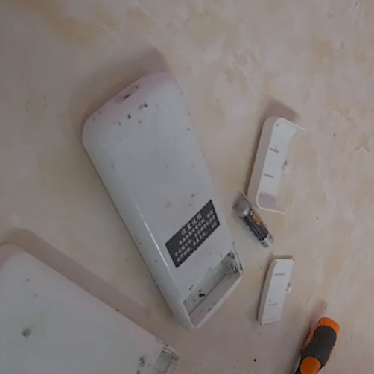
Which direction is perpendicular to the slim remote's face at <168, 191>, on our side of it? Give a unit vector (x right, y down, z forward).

[0.66, 0.20, -0.72]

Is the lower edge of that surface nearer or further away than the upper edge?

Further away.

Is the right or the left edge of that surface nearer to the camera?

The left edge.

